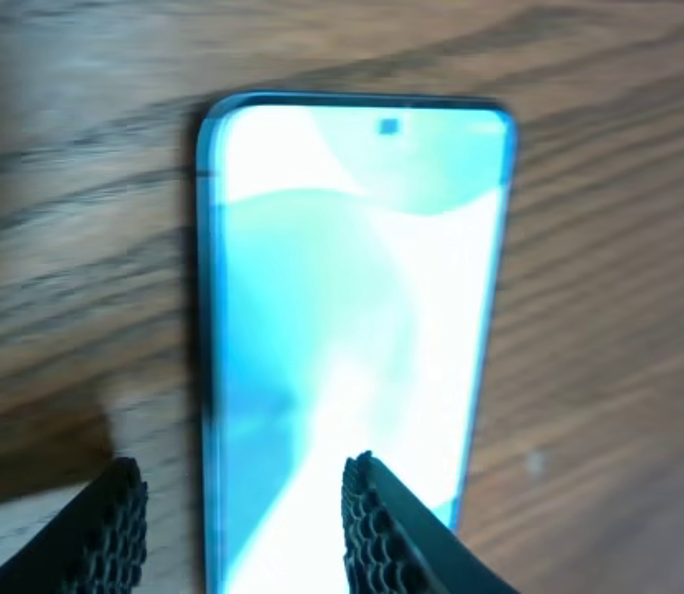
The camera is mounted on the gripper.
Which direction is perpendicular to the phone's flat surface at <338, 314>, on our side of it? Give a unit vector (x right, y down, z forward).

x=0.60, y=0.28, z=-0.75

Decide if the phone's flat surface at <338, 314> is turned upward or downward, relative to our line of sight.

down

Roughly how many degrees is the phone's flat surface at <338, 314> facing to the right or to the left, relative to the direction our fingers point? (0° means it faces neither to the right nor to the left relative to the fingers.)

26° right

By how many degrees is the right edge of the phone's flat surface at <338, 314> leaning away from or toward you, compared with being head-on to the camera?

39° away

